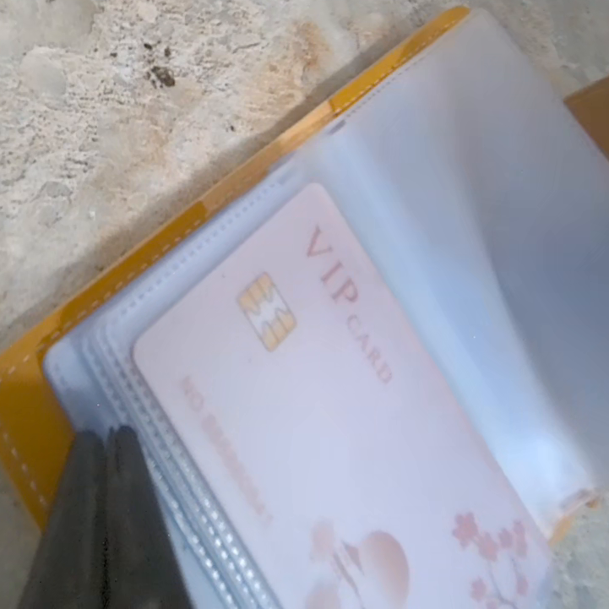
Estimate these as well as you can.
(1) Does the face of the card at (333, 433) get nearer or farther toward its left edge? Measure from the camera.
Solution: nearer
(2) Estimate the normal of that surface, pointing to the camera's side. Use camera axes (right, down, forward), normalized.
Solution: [0.63, -0.06, -0.77]
